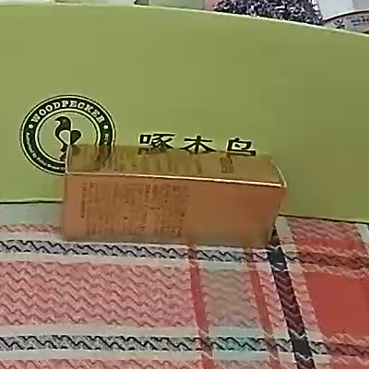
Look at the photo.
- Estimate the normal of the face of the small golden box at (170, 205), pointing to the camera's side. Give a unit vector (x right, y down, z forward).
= [0.11, 0.49, -0.86]
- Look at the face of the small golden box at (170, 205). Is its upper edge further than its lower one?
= nope
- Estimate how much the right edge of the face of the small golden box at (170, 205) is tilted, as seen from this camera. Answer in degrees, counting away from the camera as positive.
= 6
